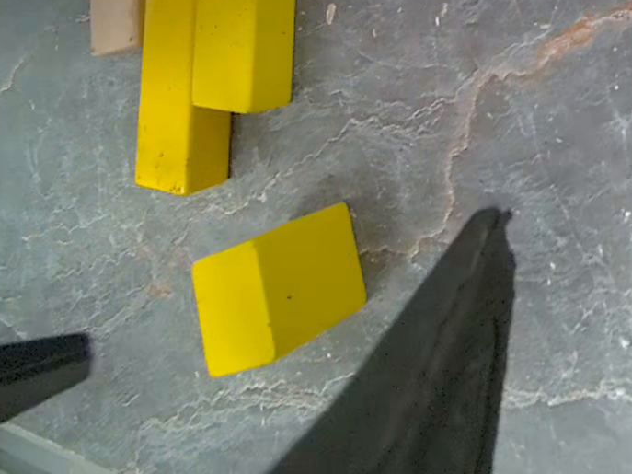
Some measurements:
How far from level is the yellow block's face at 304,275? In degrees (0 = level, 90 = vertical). 86 degrees
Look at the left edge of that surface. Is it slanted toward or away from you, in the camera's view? Toward
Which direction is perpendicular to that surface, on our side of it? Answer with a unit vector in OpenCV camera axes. [0.54, -0.09, -0.84]
